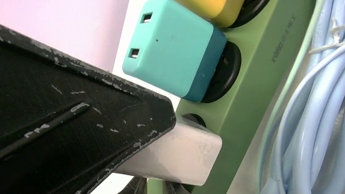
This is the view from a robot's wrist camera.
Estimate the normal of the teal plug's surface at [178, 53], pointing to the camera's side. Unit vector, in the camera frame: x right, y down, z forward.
[0.44, 0.15, -0.89]

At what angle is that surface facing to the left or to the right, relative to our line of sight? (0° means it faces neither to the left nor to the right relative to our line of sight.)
27° to the right.

